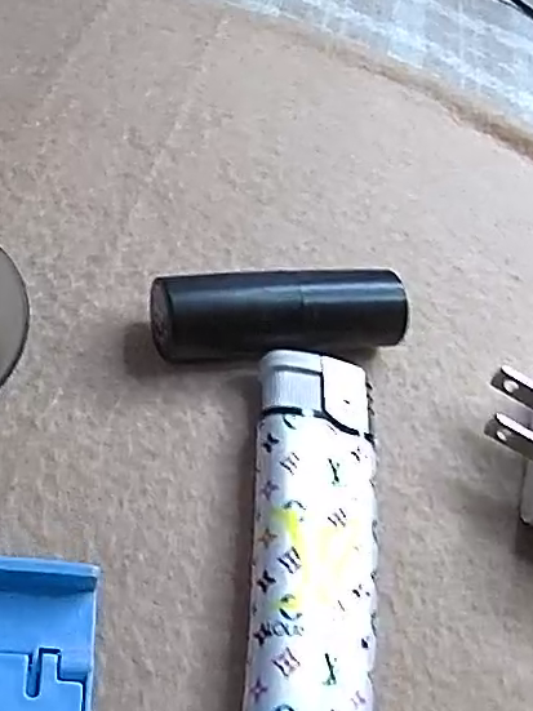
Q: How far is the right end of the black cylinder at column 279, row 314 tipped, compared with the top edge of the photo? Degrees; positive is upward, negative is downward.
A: 3
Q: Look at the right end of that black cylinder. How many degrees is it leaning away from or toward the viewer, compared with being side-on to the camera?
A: 21 degrees away.
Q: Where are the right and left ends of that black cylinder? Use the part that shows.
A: column 408, row 309 and column 150, row 324
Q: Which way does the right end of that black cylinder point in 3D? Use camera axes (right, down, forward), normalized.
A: [0.94, -0.09, 0.33]
